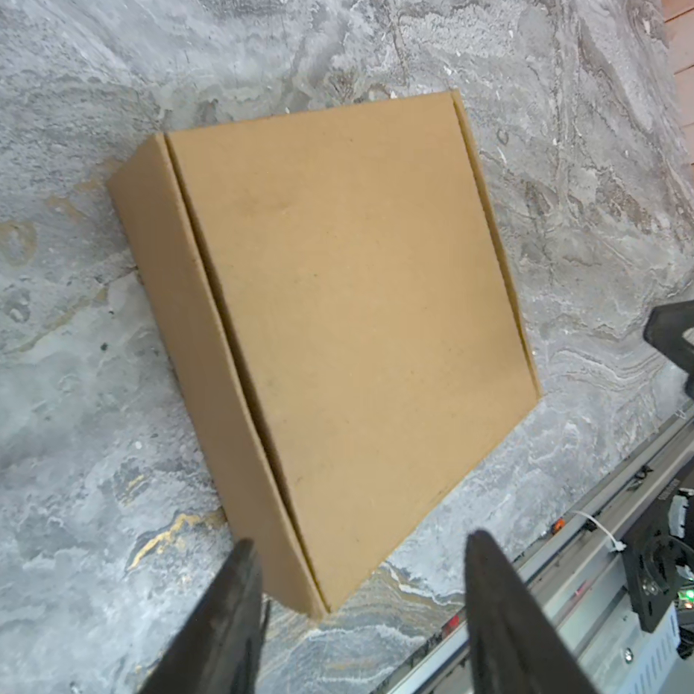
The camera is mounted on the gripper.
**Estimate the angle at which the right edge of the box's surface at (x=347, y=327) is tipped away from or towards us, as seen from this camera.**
Away by 38 deg.

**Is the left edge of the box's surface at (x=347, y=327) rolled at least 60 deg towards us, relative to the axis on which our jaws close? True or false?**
False.

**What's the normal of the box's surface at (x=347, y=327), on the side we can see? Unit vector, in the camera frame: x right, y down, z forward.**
(0.62, -0.03, -0.79)

